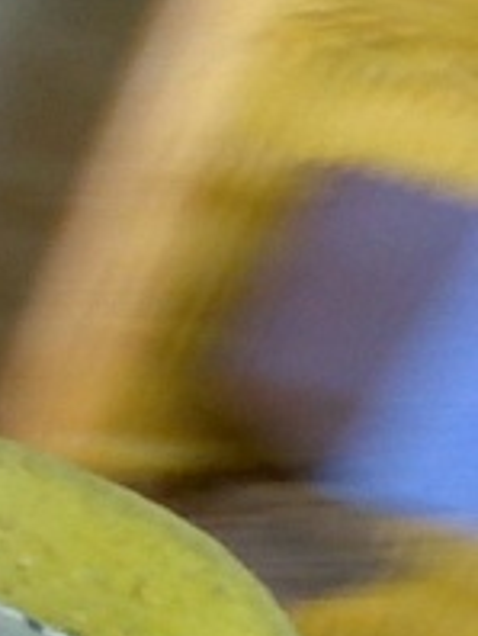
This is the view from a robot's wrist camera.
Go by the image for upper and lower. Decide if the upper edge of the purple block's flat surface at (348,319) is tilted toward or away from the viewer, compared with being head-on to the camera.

away

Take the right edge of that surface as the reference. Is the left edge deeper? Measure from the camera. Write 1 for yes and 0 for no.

1

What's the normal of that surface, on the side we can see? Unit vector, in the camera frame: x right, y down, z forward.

[-0.74, -0.32, -0.59]

